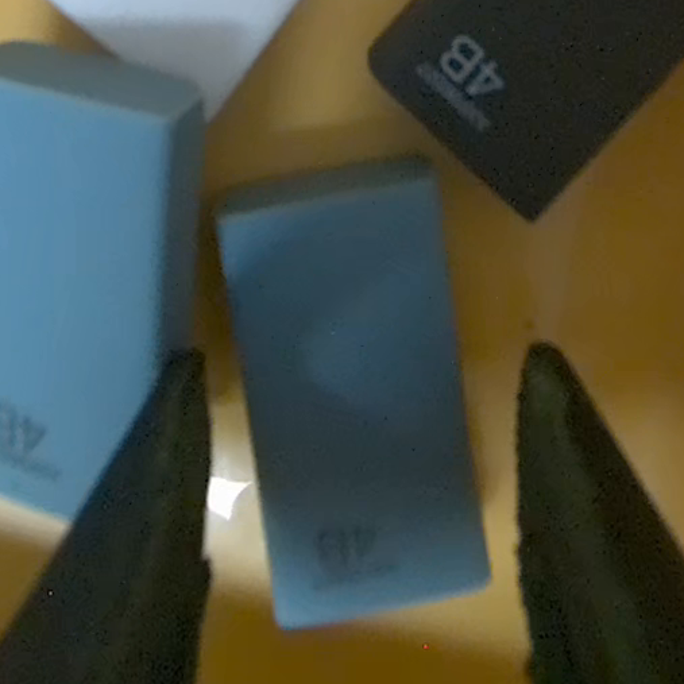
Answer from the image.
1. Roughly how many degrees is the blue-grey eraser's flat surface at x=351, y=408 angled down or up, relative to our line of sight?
31° down
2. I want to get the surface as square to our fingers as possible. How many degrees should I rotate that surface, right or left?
turn it 1° left
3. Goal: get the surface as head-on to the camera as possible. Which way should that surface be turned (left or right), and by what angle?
0°
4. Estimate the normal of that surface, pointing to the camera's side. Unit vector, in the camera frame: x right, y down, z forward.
[-0.01, 0.47, -0.88]
